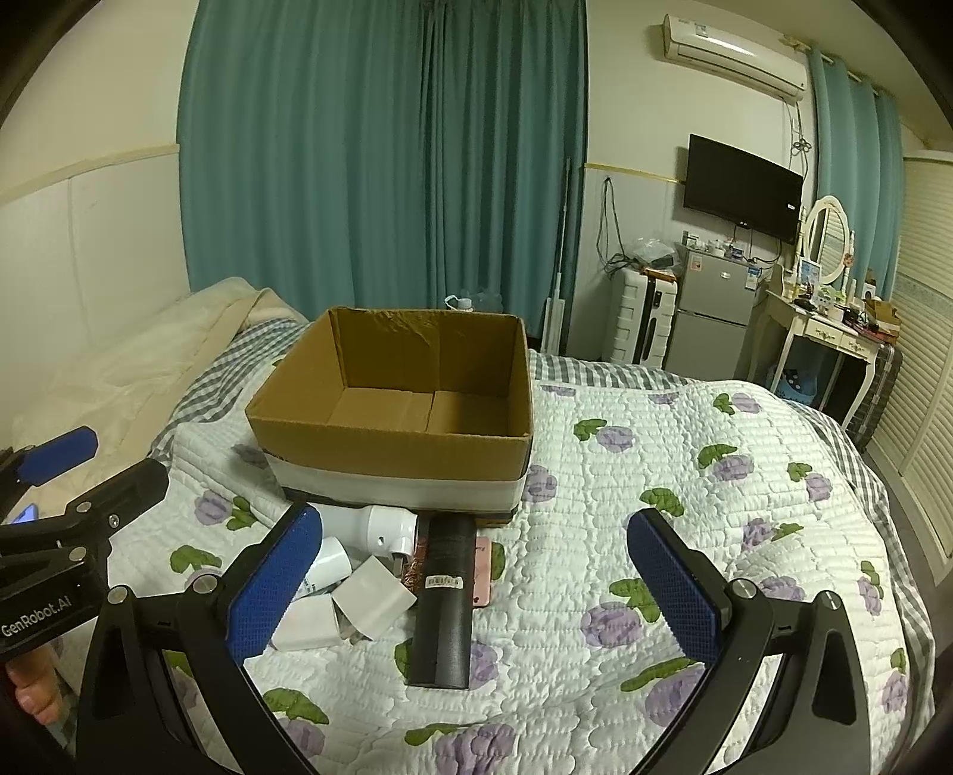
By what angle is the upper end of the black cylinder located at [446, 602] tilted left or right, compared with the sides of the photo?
5° right

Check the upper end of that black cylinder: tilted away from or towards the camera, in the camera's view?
Away

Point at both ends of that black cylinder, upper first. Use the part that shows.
[453, 513] and [438, 689]

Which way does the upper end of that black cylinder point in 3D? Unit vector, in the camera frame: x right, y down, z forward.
(0.03, -0.56, 0.83)

